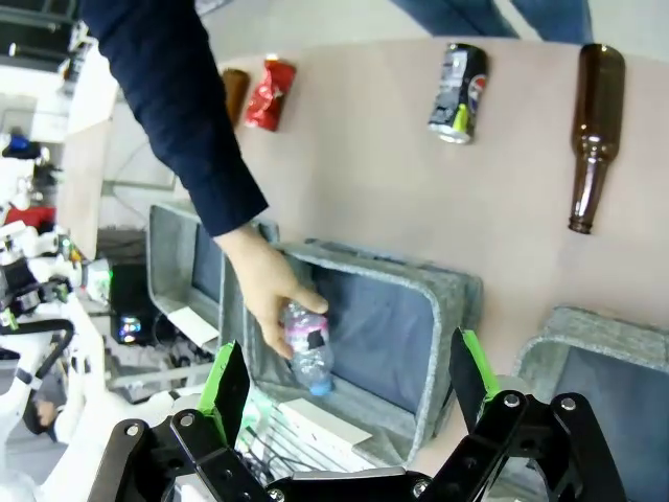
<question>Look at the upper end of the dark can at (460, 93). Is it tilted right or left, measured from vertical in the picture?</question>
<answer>right</answer>
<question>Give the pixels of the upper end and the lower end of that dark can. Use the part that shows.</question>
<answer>(469, 44) and (449, 141)</answer>
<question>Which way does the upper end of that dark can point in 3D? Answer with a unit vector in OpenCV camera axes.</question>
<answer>(0.23, -0.96, -0.18)</answer>
